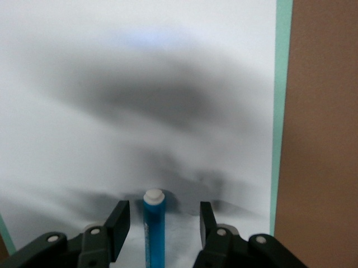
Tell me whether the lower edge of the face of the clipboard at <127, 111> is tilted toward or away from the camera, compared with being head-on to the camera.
away from the camera

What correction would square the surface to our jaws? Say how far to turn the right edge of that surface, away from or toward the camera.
turn it 1 deg toward the camera

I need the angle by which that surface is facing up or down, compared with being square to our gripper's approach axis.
11 deg down

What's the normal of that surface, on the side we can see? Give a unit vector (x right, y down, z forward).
(0.02, 0.31, -0.95)

